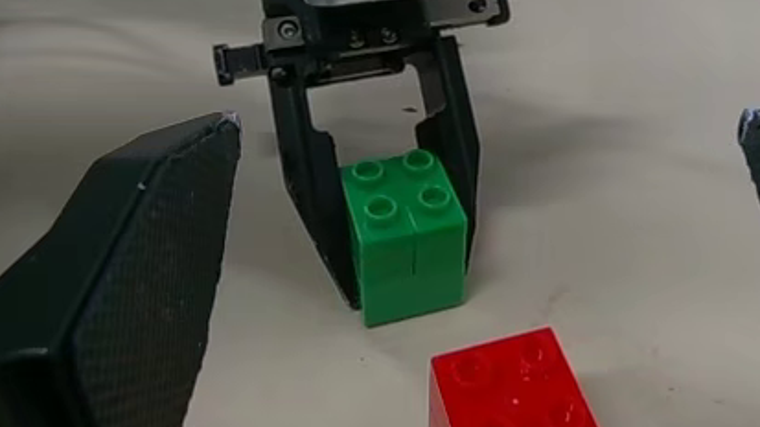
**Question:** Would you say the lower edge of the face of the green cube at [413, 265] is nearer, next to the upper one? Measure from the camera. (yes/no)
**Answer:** no

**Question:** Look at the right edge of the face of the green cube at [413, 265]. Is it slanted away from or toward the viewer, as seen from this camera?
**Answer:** away from the viewer

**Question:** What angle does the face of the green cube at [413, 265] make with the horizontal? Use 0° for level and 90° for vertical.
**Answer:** 87°

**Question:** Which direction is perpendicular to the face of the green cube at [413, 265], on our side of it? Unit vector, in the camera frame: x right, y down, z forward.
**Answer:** x=0.22, y=0.75, z=-0.62

